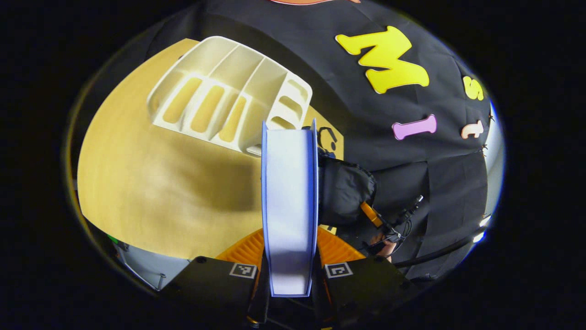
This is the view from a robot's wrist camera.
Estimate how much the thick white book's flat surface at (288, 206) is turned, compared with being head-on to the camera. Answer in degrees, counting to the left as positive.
0
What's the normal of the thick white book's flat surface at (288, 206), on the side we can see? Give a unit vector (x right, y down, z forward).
x=0.03, y=-0.13, z=-0.99
